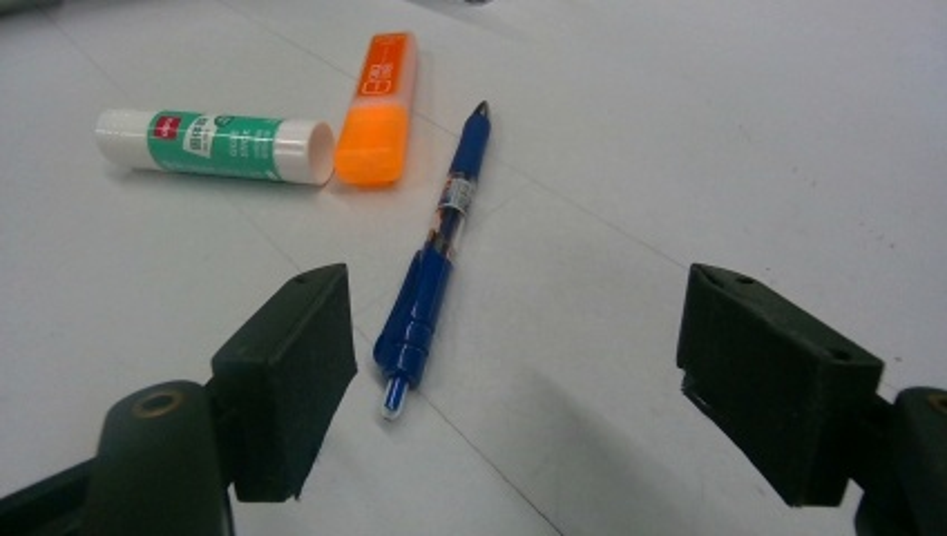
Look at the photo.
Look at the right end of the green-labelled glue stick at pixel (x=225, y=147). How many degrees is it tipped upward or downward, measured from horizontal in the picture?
5 degrees down.

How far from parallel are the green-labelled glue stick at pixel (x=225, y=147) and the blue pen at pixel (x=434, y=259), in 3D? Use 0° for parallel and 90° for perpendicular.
87 degrees.

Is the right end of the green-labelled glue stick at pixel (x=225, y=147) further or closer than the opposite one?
Closer.

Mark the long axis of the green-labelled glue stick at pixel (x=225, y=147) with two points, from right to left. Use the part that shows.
(x=333, y=156) and (x=95, y=136)

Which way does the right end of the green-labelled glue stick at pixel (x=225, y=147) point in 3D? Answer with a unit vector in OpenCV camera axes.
x=0.98, y=0.11, z=-0.13

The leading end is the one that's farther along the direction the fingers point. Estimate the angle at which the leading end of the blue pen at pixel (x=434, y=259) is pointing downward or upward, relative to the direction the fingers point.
35 degrees up.

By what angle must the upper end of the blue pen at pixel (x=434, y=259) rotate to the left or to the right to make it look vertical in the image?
Turn it 19 degrees left.

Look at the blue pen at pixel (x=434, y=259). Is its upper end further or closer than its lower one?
Further.

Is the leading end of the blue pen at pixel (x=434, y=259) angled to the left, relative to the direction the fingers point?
No.

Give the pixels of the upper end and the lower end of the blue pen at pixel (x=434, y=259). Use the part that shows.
(x=488, y=102) and (x=379, y=416)

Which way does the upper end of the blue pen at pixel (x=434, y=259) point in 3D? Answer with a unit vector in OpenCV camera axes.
x=0.22, y=-0.77, z=0.60

